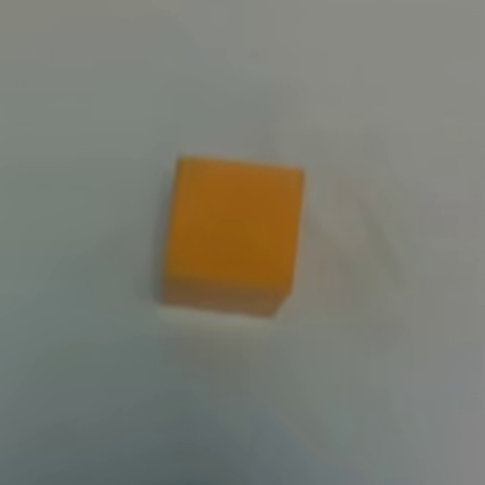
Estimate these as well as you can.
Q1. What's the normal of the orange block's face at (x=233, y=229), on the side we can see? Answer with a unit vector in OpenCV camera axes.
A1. (0.02, -0.23, -0.97)

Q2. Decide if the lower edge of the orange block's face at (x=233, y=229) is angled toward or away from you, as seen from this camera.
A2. toward me

